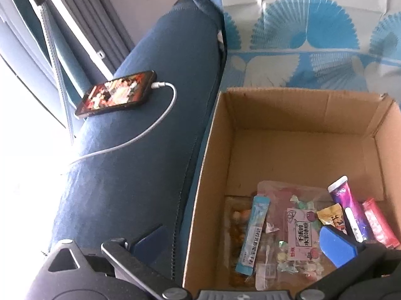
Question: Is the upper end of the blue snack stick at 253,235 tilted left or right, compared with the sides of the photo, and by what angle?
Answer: right by 14°

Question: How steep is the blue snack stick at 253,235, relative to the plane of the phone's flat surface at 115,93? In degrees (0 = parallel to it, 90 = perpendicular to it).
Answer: 5°

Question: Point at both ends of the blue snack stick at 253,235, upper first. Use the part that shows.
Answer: 262,196 and 243,274

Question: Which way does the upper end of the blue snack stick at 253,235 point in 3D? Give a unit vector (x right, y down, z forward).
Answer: [0.31, -0.88, 0.37]

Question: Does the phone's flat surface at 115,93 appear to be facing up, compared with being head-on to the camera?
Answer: yes

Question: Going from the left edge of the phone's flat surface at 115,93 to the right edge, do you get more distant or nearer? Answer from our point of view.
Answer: nearer

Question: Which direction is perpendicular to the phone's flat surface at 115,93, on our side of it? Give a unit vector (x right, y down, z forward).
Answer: [-0.29, -0.53, -0.79]

